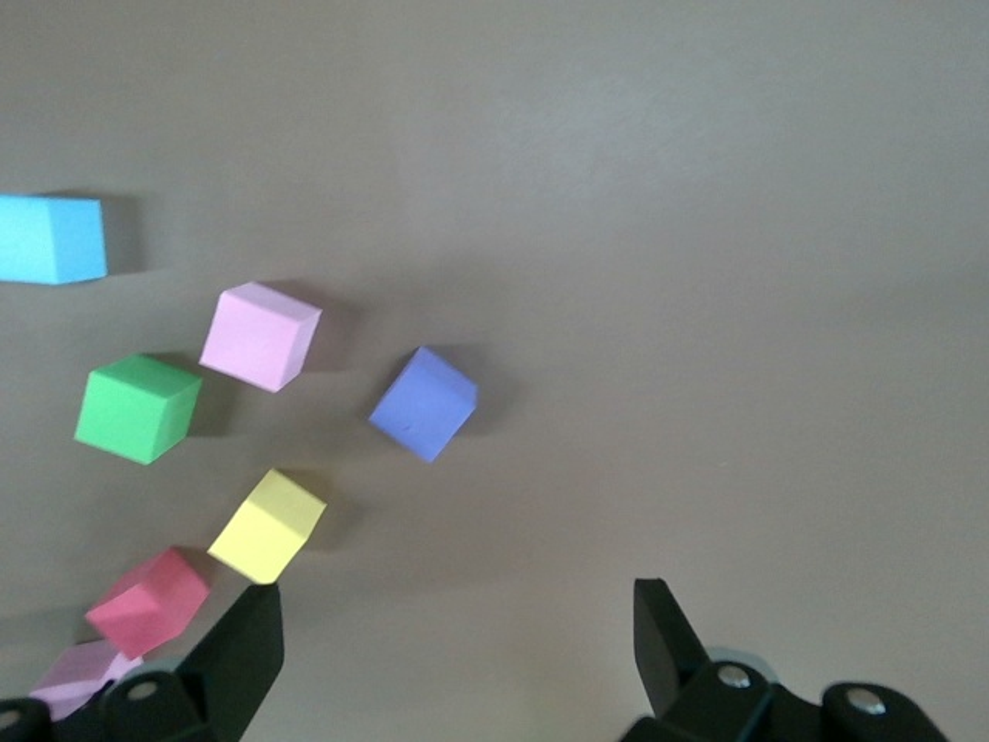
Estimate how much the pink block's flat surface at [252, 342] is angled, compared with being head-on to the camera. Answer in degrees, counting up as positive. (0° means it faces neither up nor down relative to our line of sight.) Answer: -15
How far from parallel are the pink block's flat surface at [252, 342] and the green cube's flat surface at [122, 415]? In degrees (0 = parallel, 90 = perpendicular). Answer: 2°.
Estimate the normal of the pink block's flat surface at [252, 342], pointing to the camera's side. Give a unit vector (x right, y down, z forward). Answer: [0.01, 0.28, -0.96]
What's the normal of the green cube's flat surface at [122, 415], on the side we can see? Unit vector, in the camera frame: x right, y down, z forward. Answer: [0.04, 0.28, -0.96]
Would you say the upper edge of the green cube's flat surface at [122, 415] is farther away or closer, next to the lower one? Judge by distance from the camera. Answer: Closer.
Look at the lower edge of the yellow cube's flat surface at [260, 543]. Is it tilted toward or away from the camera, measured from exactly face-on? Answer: Away.
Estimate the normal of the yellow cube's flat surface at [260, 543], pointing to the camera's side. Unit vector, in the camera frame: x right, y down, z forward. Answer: [0.00, 0.27, -0.96]
